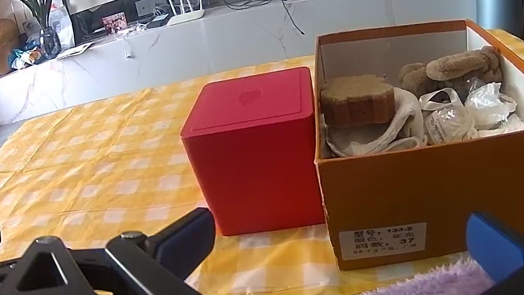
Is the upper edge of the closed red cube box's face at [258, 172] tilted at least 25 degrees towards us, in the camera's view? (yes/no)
Yes.
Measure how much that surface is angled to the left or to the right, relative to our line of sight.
To the left by 5 degrees.
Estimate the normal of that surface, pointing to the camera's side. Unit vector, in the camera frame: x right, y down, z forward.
x=-0.07, y=0.52, z=-0.85
